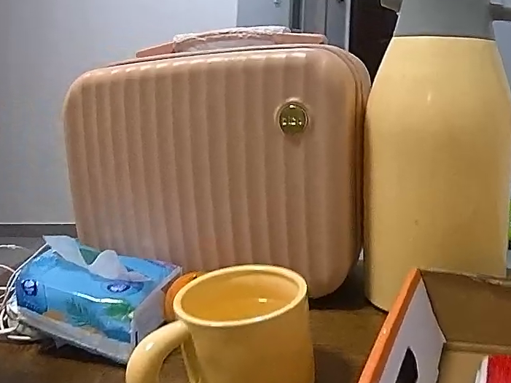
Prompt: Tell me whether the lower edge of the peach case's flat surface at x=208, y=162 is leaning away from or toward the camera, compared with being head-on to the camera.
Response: Away.

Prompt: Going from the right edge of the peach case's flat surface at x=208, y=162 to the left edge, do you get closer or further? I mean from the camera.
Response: Further.

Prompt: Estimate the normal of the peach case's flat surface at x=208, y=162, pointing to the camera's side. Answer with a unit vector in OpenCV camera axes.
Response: [-0.33, 0.24, -0.91]

